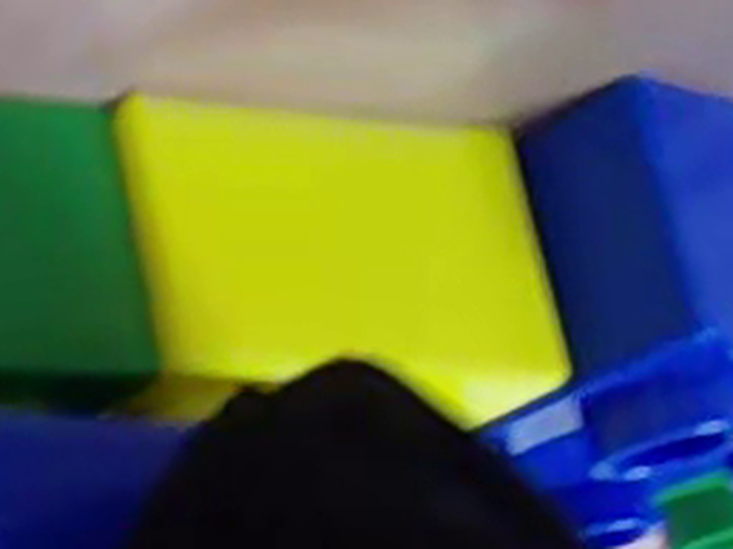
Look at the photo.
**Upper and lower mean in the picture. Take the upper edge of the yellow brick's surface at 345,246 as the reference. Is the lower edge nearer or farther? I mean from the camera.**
Nearer

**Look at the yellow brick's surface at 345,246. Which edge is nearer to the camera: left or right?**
The left edge

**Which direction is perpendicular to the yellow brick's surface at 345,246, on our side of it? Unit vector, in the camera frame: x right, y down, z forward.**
x=0.66, y=-0.40, z=-0.64

